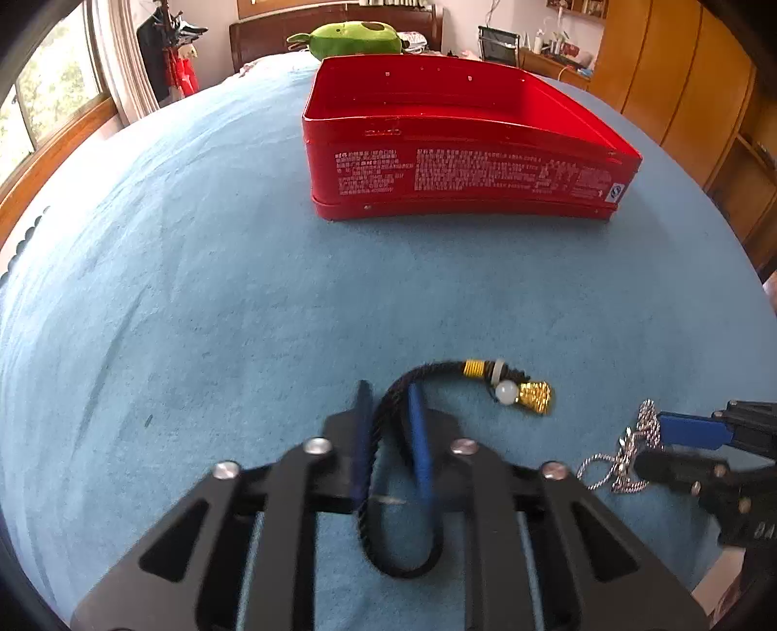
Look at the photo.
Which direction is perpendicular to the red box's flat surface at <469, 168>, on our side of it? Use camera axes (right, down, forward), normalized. x=0.13, y=0.84, z=-0.53
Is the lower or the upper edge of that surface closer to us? Upper
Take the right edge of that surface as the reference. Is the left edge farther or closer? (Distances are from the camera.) Closer
